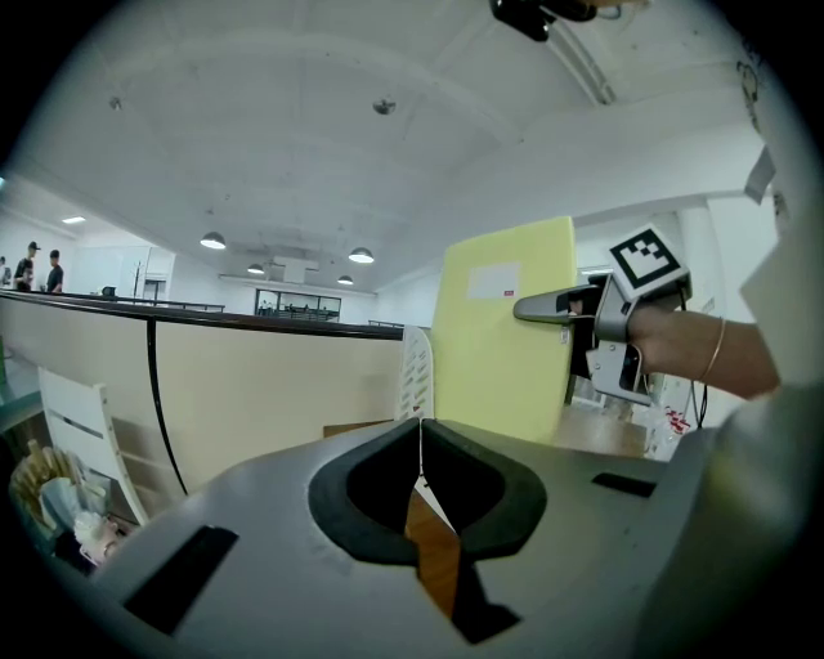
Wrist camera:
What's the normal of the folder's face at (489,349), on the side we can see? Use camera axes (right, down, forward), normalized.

(-0.76, -0.24, -0.60)

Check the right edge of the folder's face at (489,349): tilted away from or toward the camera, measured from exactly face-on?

toward the camera

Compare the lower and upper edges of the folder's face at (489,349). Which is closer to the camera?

the lower edge

